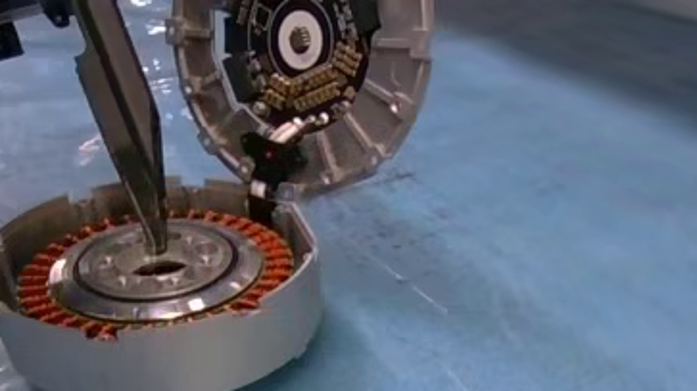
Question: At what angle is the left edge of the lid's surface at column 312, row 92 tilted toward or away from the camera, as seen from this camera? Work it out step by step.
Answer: Normal (right, down, forward): x=-0.19, y=0.12, z=-0.98
Result: 13 degrees away

